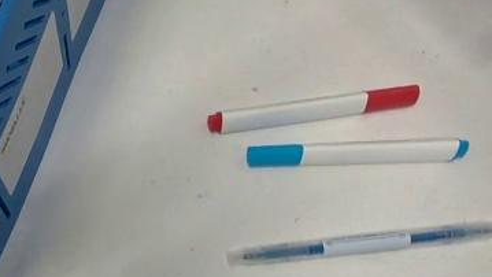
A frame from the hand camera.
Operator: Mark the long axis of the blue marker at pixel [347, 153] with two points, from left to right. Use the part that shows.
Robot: [246, 156] and [468, 150]
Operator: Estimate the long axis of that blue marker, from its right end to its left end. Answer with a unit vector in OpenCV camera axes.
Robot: [-0.97, -0.01, -0.24]
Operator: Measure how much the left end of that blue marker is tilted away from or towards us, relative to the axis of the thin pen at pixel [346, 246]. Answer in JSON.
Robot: {"direction": "towards", "degrees": 1}
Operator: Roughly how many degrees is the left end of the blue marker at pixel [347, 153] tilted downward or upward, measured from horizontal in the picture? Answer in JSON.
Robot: {"direction": "down", "degrees": 2}
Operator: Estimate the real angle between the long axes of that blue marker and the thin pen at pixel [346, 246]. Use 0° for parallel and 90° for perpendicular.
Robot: 6°
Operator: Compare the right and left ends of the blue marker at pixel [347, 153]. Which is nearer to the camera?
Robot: the left end
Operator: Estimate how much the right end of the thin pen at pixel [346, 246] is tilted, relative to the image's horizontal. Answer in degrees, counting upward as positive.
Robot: 6
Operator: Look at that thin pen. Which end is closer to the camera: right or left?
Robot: the left end
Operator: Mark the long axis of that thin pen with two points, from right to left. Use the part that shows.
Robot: [491, 230] and [227, 259]
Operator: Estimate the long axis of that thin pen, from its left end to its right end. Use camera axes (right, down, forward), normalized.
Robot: [0.97, -0.09, 0.23]
